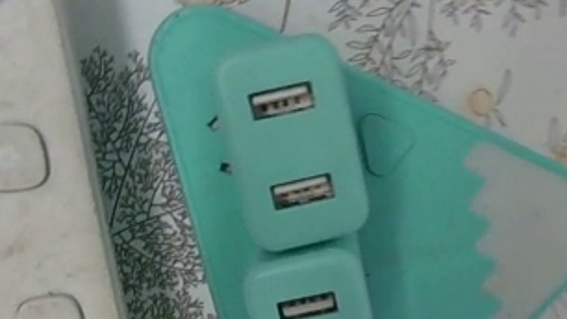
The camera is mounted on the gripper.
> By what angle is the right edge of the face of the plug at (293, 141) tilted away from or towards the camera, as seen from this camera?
4° away from the camera.
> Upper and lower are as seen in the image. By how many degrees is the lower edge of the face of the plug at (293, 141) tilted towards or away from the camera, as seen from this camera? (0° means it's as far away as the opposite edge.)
5° away from the camera.
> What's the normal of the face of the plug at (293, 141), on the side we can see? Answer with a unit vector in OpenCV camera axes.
x=0.06, y=0.12, z=-0.99
